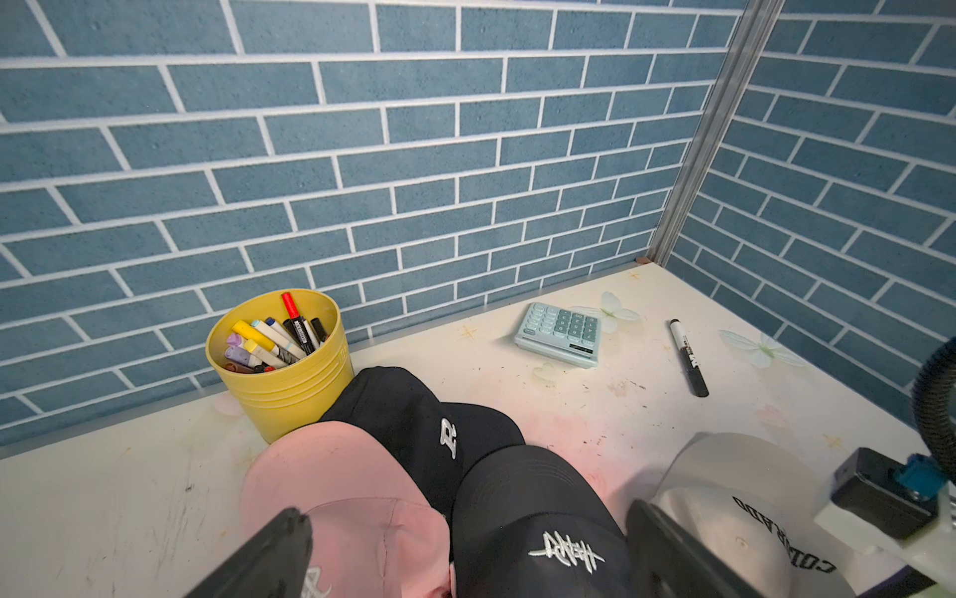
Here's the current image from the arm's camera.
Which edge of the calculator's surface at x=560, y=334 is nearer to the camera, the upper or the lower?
the lower edge
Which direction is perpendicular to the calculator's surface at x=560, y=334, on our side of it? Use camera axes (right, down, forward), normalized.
(0.11, -0.84, -0.52)
